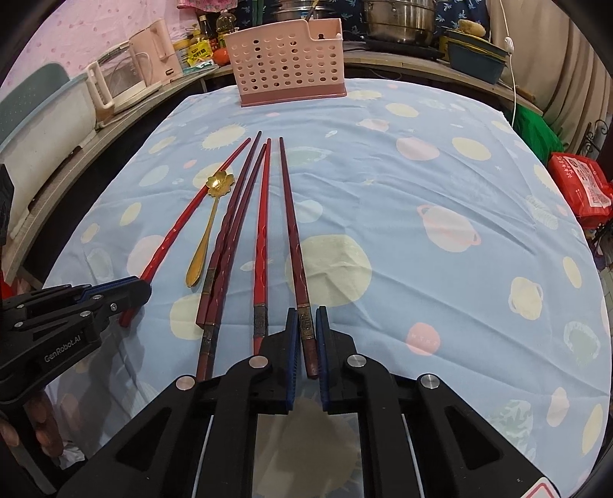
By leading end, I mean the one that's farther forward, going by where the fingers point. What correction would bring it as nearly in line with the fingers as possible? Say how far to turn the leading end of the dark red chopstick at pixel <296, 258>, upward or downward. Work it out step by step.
Ends: upper <280, 137>; lower <314, 378>
Axis, lower to upper (right, down, forward): x=-0.14, y=-0.78, z=0.61
Fingers: x=0.01, y=-0.22, z=0.98
Result: turn it 39° downward

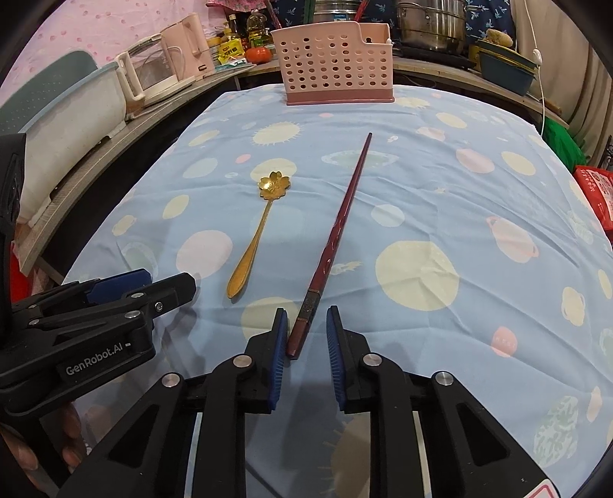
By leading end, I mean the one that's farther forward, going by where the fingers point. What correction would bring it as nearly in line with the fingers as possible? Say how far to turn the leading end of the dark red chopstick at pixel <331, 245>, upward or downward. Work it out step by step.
Ends: upper <371, 132>; lower <288, 358>
Axis, lower to upper (right, down, forward): x=0.34, y=-0.77, z=0.54
Fingers: x=0.01, y=-0.22, z=0.98
Result: turn it 42° downward

